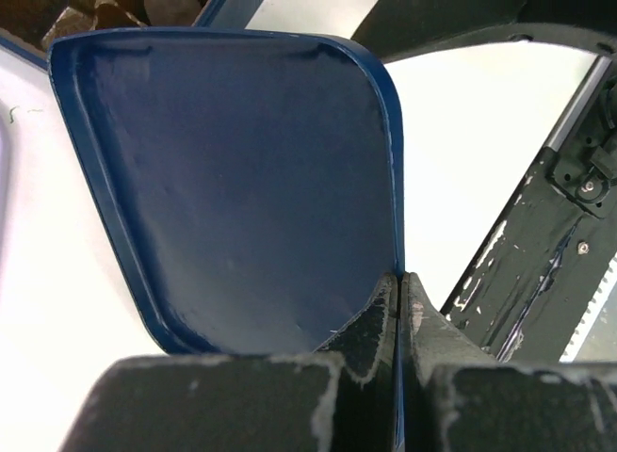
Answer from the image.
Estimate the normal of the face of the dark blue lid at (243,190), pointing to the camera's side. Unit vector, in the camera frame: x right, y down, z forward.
(-0.52, 0.37, -0.77)
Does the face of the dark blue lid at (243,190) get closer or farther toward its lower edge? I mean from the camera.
Farther
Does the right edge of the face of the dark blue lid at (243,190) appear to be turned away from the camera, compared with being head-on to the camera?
Nope
